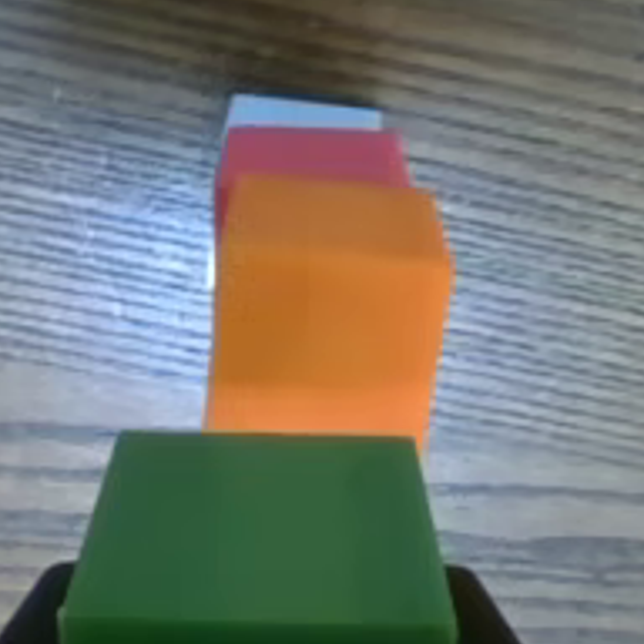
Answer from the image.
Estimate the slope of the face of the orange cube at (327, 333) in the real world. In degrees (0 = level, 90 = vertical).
3 deg.
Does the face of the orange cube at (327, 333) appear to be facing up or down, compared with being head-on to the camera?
Down.
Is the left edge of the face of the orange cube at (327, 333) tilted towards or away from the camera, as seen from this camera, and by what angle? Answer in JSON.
{"direction": "towards", "degrees": 1}
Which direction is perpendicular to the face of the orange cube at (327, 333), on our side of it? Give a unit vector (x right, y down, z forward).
(0.02, 0.38, -0.93)
